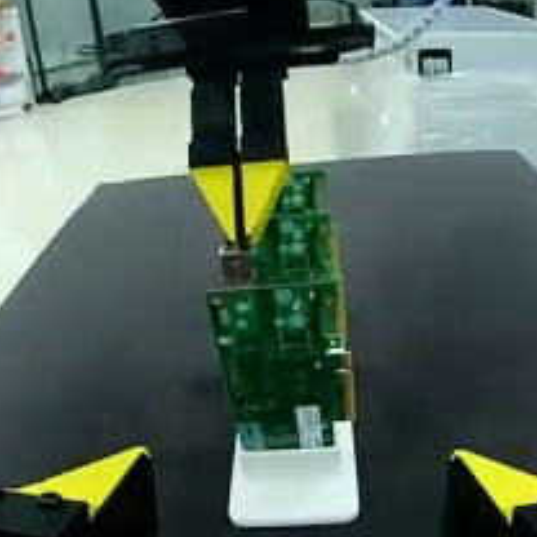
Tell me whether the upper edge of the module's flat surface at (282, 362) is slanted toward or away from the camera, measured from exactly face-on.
Toward.
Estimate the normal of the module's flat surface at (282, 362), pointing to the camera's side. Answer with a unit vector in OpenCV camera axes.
x=-0.02, y=0.48, z=-0.87
